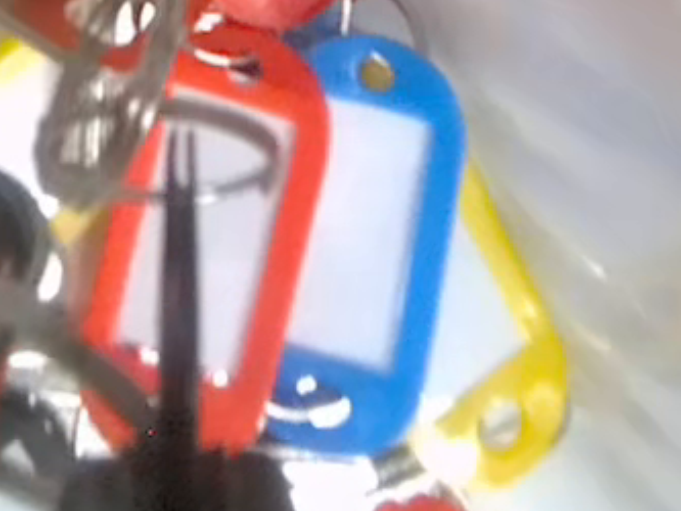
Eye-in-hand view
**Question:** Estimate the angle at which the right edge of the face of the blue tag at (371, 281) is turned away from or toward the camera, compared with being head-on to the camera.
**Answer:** away from the camera by 13 degrees

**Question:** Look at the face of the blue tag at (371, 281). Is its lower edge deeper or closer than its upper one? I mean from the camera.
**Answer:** deeper

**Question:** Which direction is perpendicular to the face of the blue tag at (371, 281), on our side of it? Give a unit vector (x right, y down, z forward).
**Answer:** x=0.18, y=0.51, z=-0.84

